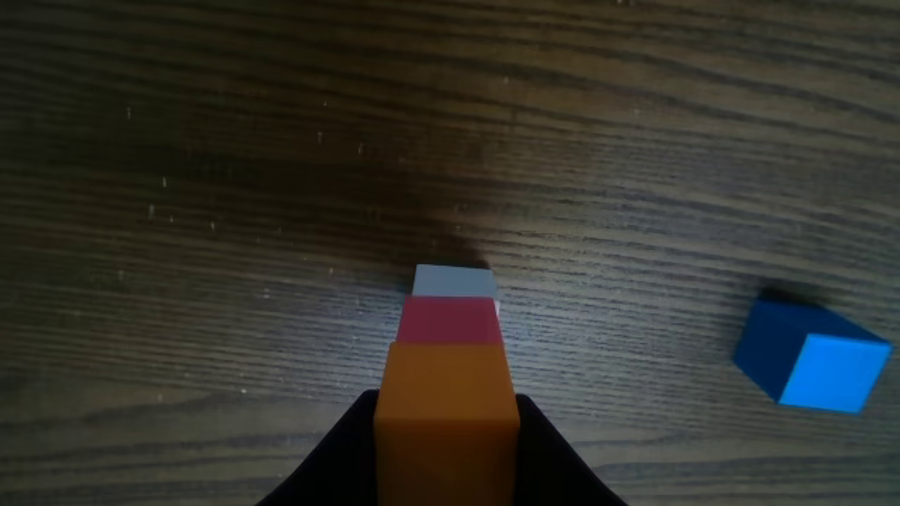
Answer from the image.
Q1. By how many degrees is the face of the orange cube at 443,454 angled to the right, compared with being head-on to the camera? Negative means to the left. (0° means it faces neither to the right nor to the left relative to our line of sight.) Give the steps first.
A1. Normal (right, down, forward): x=0.02, y=0.20, z=-0.98
Result: 0

